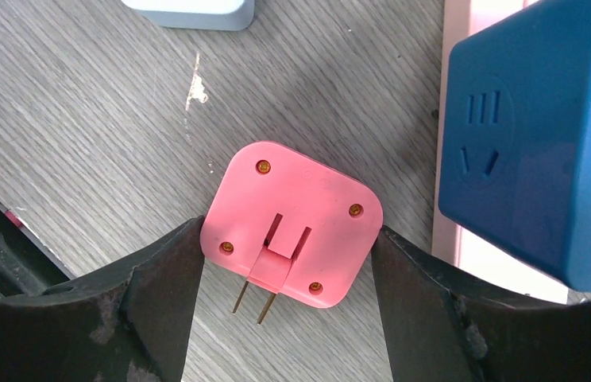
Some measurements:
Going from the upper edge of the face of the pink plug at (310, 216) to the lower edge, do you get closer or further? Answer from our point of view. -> Further.
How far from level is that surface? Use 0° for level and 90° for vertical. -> 1°.
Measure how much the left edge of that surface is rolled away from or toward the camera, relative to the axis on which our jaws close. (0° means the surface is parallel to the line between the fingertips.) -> Away by 1°.
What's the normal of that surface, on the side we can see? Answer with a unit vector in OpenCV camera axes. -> (-0.02, 0.17, -0.99)
